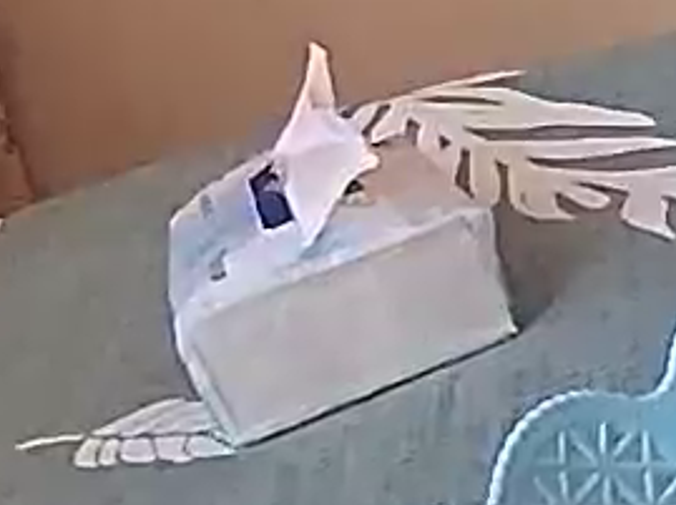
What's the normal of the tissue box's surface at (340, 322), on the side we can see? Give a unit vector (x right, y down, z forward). [0.08, 0.19, -0.98]
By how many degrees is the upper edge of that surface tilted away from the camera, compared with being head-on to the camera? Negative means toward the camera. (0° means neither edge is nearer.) -14
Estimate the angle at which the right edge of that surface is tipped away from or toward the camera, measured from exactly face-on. away by 5 deg
